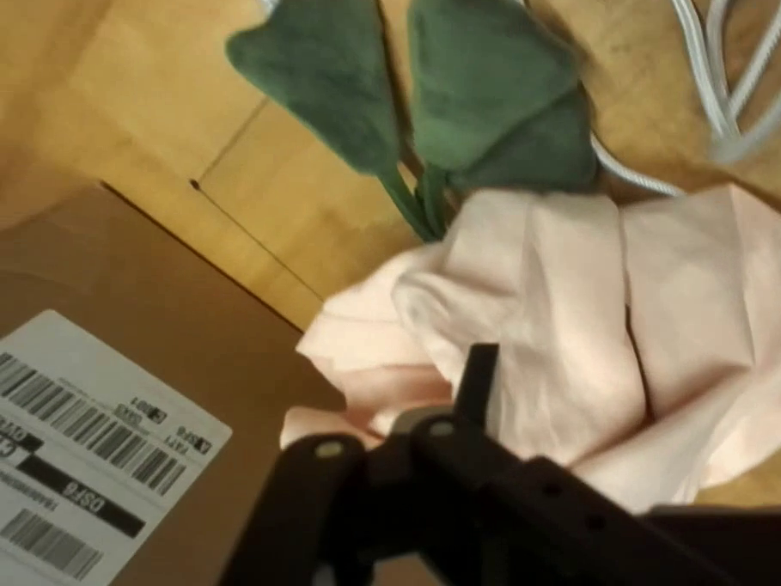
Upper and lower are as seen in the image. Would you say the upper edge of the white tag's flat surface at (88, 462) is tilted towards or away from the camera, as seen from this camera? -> away
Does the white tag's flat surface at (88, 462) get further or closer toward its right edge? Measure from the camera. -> further
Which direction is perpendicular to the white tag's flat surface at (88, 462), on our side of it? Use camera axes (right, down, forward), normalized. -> (0.47, -0.57, -0.68)
